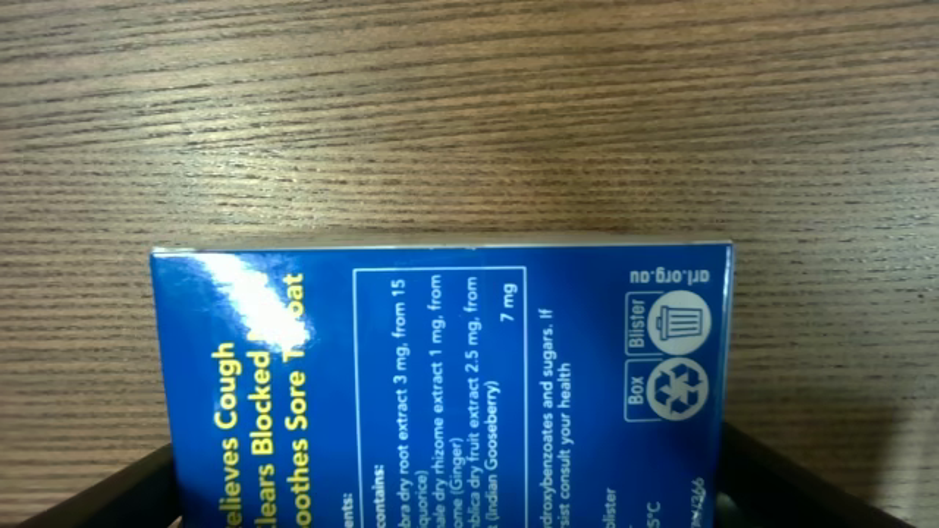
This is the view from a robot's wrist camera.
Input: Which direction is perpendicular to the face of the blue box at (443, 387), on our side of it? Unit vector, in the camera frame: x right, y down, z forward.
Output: (-0.01, 0.10, -0.99)
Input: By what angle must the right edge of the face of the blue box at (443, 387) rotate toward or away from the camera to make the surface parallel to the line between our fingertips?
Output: 0 degrees
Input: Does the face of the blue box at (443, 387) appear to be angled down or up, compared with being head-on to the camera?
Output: down
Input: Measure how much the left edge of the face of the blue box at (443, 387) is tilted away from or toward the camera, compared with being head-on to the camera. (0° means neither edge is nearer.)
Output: away by 4 degrees
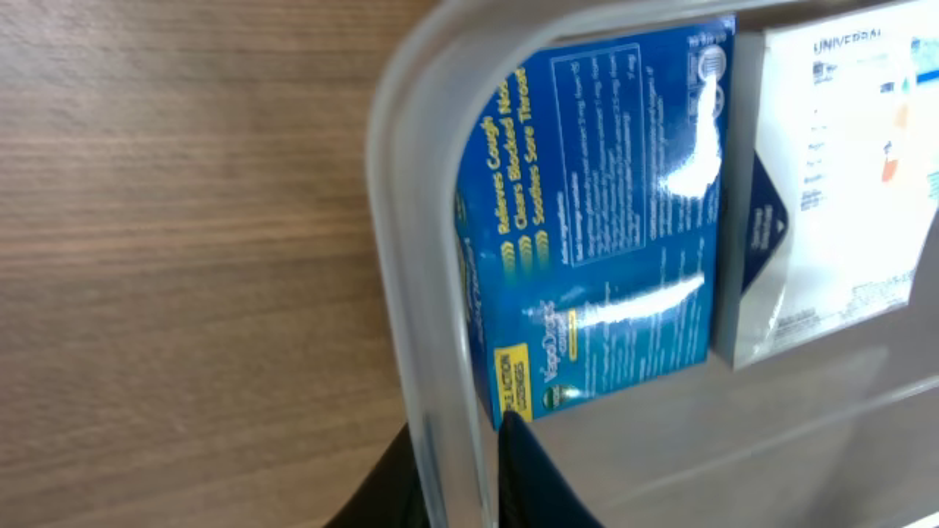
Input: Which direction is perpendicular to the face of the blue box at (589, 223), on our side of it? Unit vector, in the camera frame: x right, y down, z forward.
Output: (0.28, 0.31, -0.91)
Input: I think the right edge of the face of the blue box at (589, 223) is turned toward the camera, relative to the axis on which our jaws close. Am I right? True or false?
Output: false
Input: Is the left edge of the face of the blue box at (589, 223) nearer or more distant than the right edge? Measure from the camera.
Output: nearer
